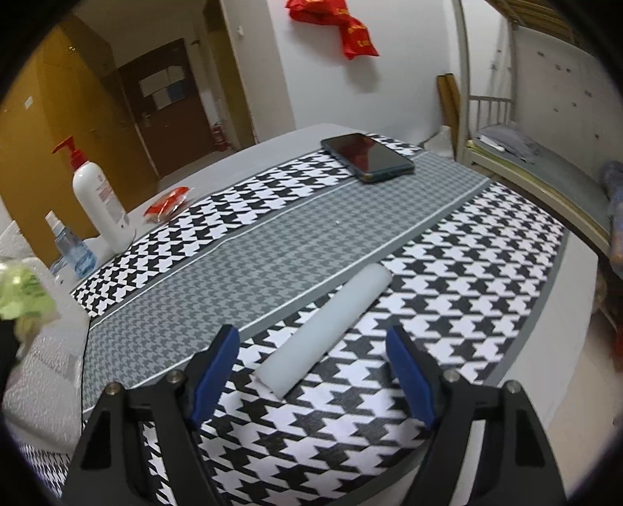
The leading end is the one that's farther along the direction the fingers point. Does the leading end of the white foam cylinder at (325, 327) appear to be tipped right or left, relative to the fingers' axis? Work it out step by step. Ends: right (384, 266); left (264, 385)
Axis, left to right (right, down, forward): [0.70, -0.58, 0.41]
Fingers: [0.00, -0.21, 0.98]
Result: Right.
